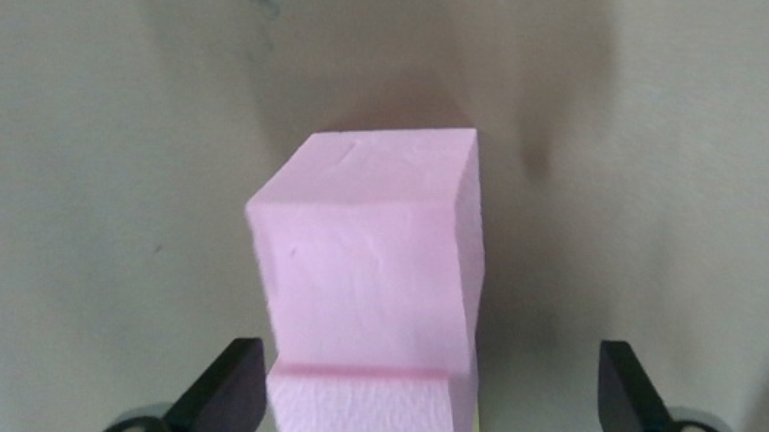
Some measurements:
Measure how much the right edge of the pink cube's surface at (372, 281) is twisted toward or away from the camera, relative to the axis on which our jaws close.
toward by 6°

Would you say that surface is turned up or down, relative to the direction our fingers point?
down

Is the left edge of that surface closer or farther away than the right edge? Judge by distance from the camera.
farther away

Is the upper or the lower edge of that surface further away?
lower

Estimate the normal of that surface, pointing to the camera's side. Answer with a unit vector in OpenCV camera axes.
[-0.23, 0.45, -0.86]

